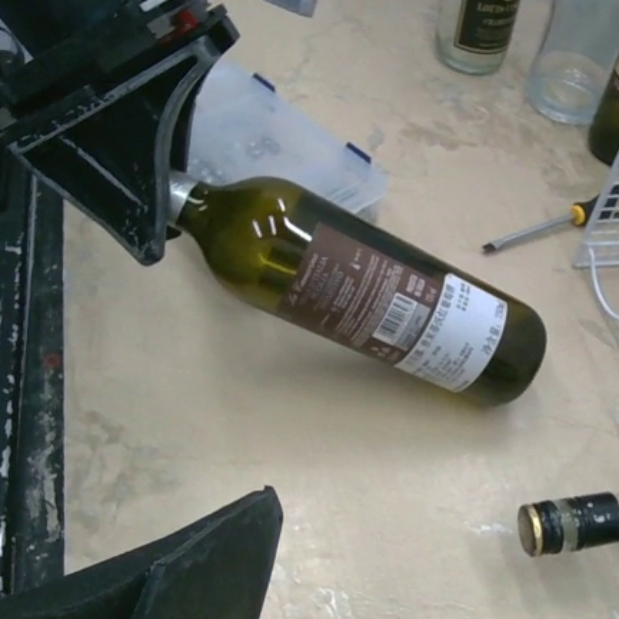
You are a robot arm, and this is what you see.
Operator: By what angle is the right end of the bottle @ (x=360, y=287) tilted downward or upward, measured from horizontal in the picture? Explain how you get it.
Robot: Ends: right (x=535, y=374); left (x=163, y=190)
Result: Down by 26 degrees.
